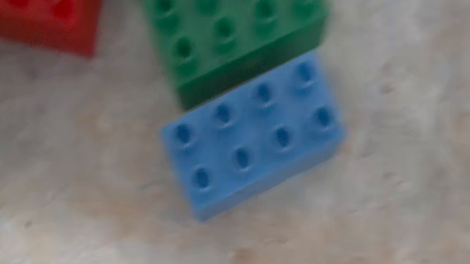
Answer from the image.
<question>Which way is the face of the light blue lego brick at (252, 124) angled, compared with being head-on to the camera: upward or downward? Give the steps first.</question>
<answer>Normal (right, down, forward): (-0.05, -0.38, -0.92)
Result: Upward</answer>
